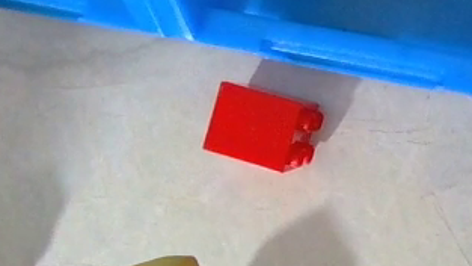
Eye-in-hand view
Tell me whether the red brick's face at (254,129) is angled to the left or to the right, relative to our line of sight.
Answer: To the left
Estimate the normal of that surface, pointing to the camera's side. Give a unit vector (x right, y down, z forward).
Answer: (-0.38, 0.04, -0.93)
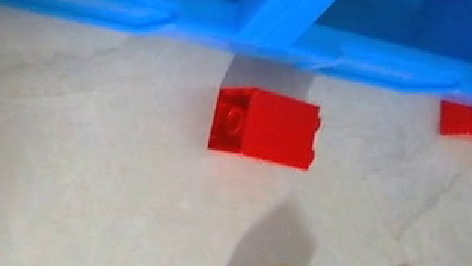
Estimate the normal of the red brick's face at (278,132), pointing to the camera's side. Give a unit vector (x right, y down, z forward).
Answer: (0.51, 0.07, -0.86)
